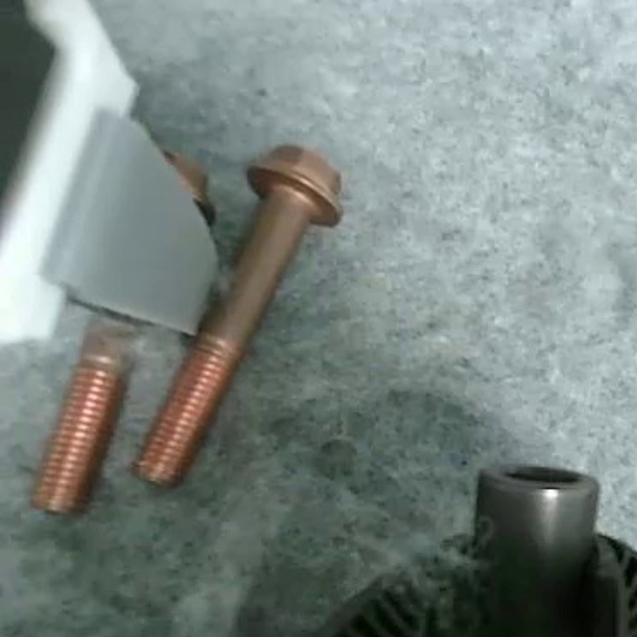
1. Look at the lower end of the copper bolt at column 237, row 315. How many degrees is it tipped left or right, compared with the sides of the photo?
Left by 27°
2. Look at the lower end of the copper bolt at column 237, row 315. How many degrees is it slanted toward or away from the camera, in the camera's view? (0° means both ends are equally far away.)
Toward by 13°
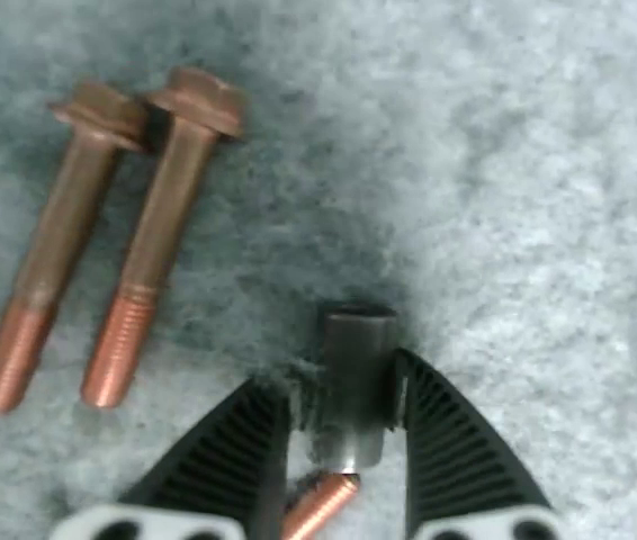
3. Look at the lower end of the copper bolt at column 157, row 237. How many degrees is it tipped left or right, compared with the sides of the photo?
Left by 20°
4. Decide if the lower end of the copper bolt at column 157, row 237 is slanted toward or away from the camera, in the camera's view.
Away
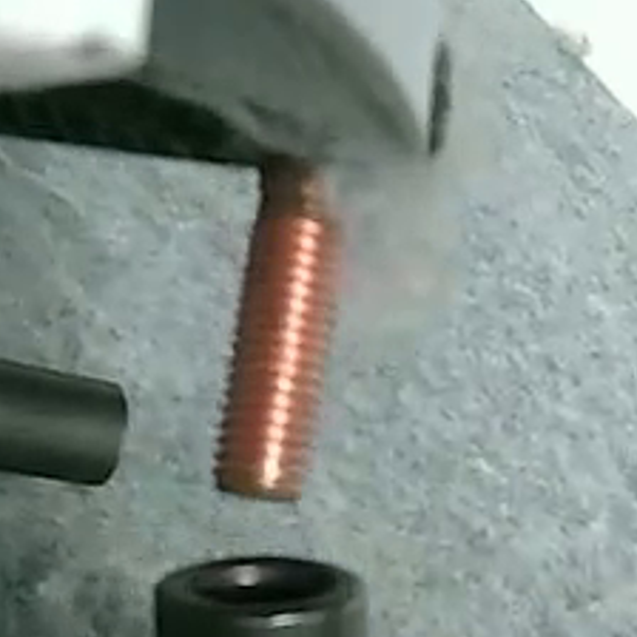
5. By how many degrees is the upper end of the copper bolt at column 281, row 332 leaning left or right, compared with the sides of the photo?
Right by 8°
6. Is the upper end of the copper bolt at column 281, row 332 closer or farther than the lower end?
Farther
